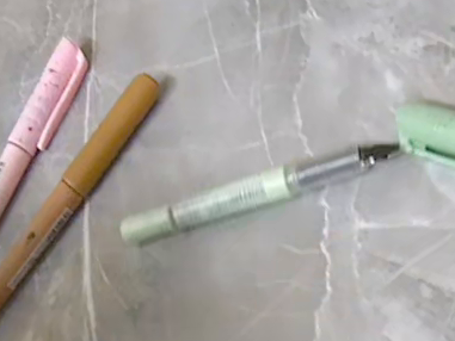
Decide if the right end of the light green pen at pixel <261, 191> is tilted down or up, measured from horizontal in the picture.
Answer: up
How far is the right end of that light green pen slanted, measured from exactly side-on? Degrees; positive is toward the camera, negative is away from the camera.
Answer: 23
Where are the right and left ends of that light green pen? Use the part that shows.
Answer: <400, 147> and <121, 235>
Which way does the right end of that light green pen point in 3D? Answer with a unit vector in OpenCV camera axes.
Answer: (0.87, -0.28, -0.41)
